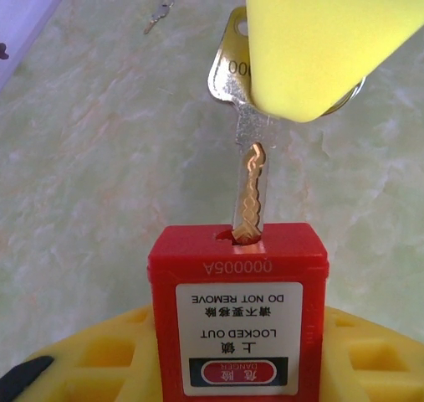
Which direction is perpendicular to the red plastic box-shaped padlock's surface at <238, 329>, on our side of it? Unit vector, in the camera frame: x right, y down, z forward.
x=-0.06, y=0.23, z=-0.97
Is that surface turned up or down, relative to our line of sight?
Down.
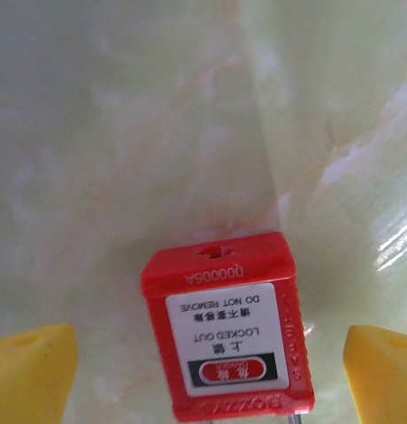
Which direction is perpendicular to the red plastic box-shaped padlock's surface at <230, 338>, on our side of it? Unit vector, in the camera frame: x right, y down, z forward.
x=-0.11, y=0.21, z=-0.97
